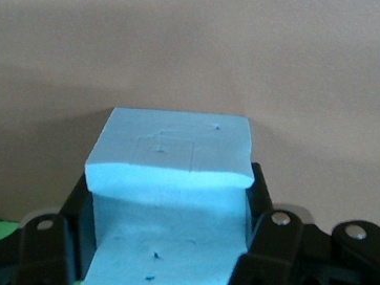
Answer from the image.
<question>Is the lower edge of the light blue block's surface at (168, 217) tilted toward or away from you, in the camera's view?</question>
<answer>away</answer>
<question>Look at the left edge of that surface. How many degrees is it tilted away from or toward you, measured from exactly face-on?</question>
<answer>4 deg away</answer>
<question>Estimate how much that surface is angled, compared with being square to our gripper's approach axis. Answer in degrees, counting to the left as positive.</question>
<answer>0</answer>
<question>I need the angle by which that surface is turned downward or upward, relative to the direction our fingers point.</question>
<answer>0 deg</answer>
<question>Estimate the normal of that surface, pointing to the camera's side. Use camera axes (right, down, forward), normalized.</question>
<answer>(-0.01, 0.36, -0.93)</answer>
